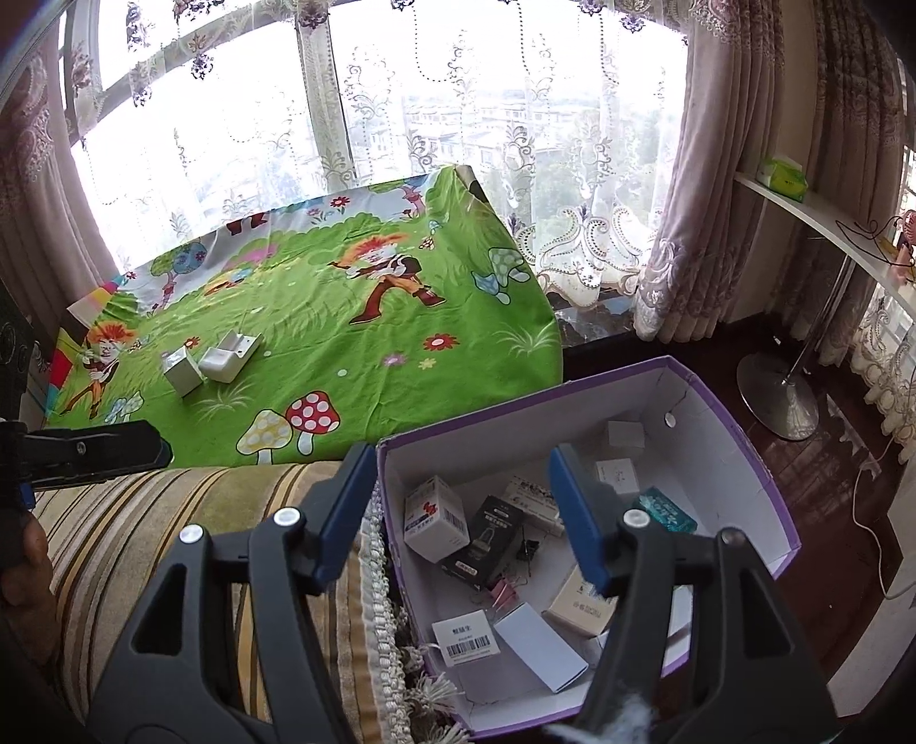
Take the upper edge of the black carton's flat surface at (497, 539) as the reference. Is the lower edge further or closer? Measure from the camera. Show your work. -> Normal (right, down, forward): x=-0.06, y=-0.67, z=-0.74
Result: Closer
